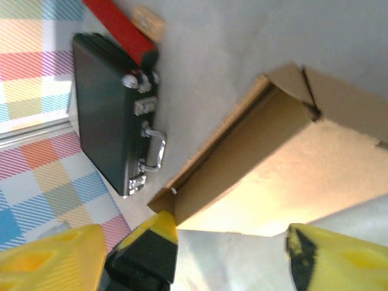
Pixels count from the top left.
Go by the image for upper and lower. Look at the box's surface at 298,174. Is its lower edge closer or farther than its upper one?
farther

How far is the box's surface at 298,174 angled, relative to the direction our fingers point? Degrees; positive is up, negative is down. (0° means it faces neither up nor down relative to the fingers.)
-28

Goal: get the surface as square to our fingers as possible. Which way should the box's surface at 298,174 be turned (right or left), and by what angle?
0°

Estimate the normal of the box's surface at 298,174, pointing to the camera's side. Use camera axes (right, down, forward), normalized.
[0.01, 0.81, -0.59]

